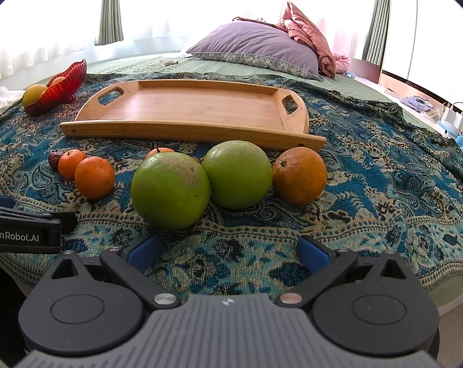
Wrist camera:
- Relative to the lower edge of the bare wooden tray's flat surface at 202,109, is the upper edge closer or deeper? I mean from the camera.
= Deeper
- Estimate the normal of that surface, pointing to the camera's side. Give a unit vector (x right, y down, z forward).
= (0.07, -0.78, -0.63)
